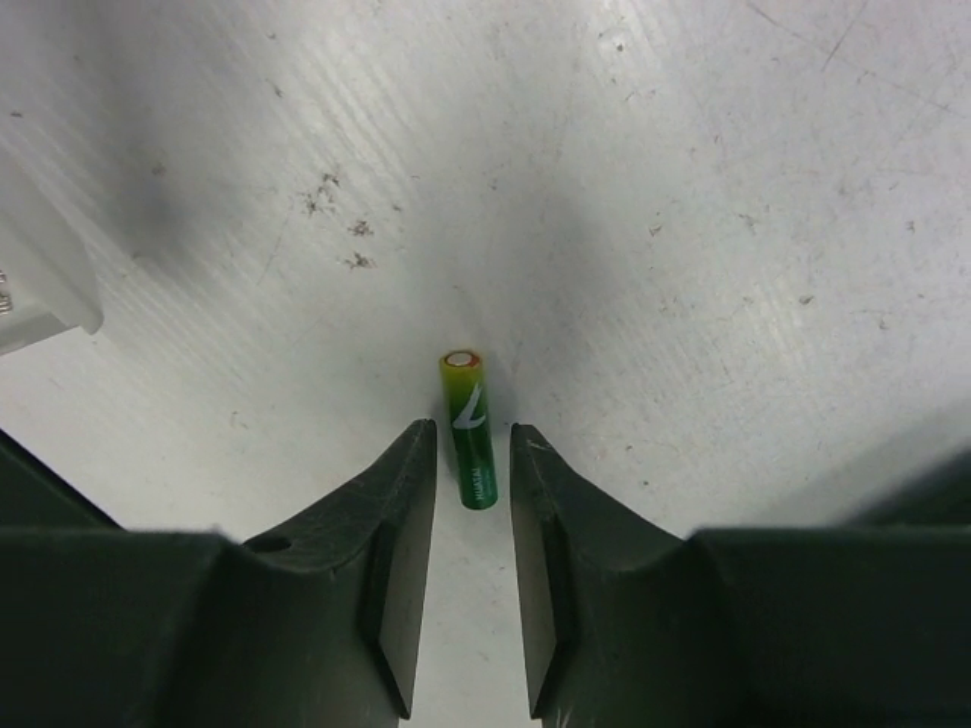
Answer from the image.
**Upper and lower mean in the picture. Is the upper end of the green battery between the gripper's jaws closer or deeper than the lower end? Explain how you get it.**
Ends: upper (458, 350); lower (482, 509)
Axis, lower to upper (right, down, forward): (-0.12, -0.90, -0.43)
Result: Closer.

